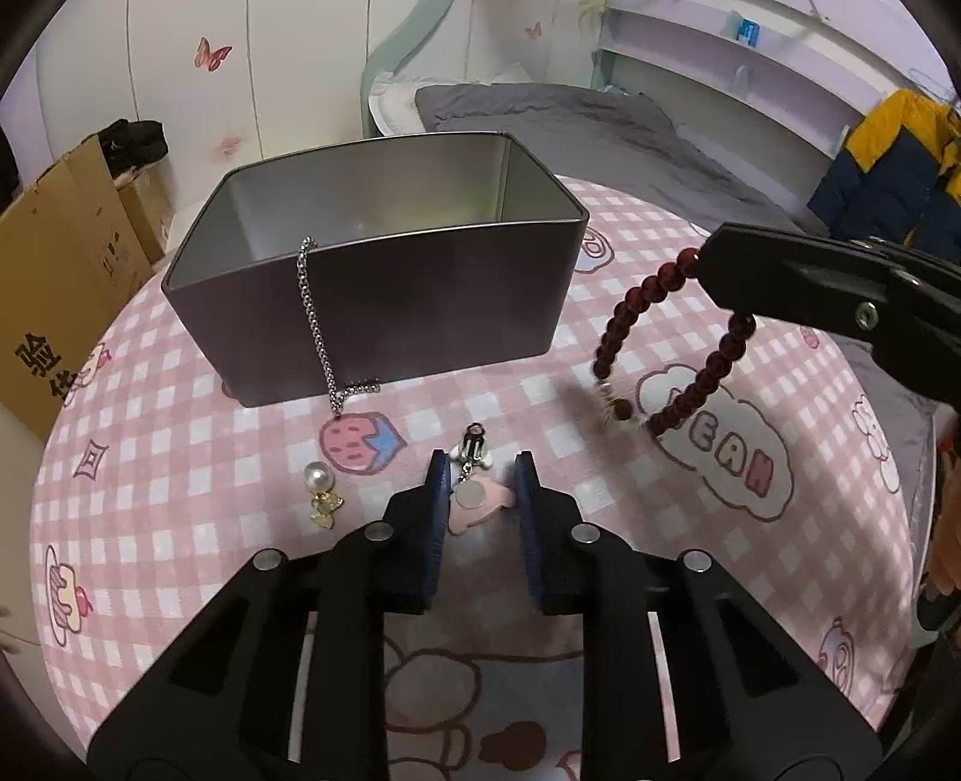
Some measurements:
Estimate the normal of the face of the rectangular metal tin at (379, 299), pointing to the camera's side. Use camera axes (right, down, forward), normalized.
(0.26, 0.81, -0.52)
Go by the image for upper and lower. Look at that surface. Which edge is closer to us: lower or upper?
upper
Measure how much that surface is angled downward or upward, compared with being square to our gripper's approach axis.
39 degrees down
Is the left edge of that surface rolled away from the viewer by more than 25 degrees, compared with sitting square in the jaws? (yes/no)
no
